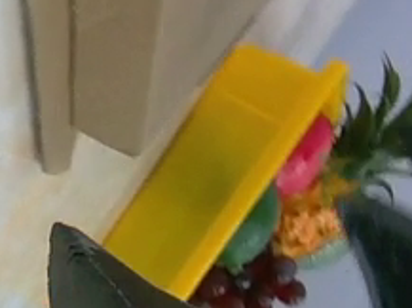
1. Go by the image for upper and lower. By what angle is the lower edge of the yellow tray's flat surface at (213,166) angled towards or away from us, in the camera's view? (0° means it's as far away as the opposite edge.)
Towards by 14°.
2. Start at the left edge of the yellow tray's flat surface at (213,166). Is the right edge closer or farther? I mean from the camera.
Closer.
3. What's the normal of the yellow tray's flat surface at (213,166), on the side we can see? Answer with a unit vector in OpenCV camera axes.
[-0.32, -0.25, -0.91]
